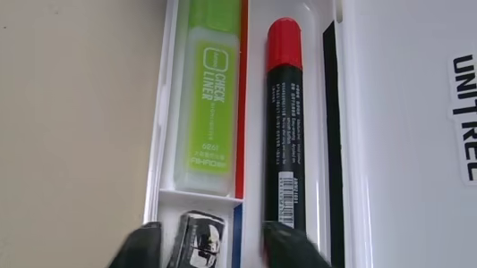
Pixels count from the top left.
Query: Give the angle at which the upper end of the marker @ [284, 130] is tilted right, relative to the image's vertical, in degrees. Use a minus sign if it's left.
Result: 0
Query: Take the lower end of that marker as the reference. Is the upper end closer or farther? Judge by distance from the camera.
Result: farther
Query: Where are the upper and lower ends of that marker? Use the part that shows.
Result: [283, 18] and [285, 230]
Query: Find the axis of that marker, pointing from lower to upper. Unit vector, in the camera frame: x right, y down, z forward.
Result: (0.02, -0.87, 0.49)
